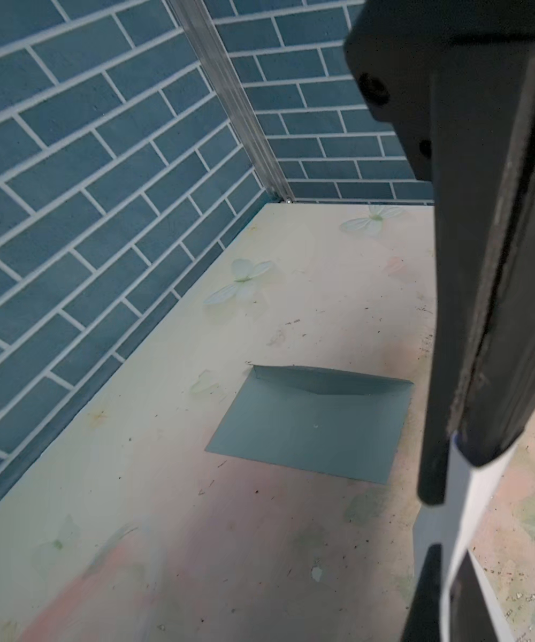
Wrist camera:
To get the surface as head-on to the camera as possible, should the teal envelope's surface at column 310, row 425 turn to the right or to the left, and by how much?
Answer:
turn it 29° to the right
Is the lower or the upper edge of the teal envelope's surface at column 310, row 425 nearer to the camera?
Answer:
the lower edge
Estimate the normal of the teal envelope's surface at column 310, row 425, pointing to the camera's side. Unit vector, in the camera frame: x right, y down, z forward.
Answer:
x=-0.46, y=-0.66, z=-0.59
